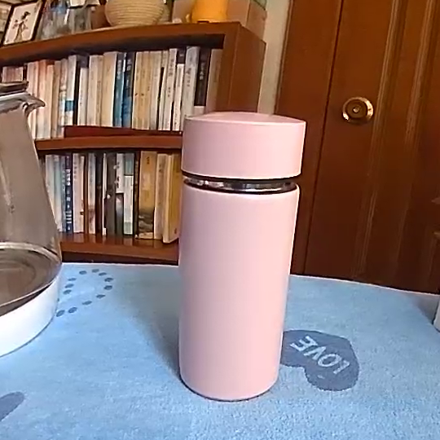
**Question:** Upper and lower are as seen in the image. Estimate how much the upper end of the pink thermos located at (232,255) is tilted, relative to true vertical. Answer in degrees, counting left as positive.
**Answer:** 1

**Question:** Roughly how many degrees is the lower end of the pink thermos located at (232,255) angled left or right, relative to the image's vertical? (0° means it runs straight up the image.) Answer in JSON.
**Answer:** {"direction": "left", "degrees": 4}

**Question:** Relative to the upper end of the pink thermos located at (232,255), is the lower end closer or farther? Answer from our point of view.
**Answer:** farther

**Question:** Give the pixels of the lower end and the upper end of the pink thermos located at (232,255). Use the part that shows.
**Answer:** (225,401) and (245,110)

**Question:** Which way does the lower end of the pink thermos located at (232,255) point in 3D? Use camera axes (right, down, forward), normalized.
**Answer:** x=-0.05, y=0.97, z=0.25

